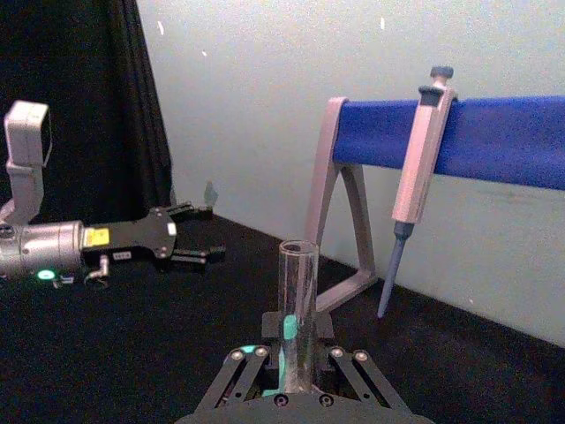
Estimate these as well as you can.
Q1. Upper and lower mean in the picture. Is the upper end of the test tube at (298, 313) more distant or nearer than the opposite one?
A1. nearer

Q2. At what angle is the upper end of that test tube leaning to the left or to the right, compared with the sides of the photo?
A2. 3 deg right

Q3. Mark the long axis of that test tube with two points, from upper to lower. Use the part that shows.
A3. (301, 241) and (293, 393)

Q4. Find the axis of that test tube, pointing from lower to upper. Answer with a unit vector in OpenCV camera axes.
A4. x=0.04, y=-0.99, z=-0.11

